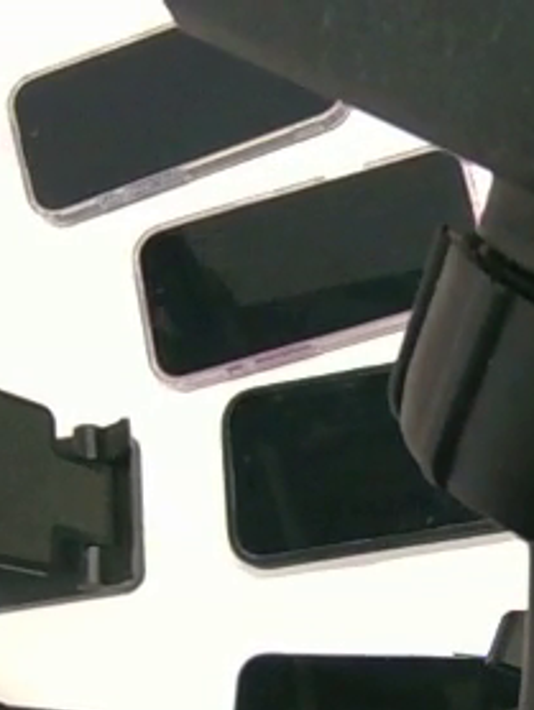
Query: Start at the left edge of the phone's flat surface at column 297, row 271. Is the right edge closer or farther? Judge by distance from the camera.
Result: closer
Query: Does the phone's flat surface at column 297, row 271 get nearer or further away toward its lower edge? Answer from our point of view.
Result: nearer
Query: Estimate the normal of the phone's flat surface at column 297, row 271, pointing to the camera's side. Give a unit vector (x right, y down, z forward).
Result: x=-0.37, y=-0.38, z=-0.85
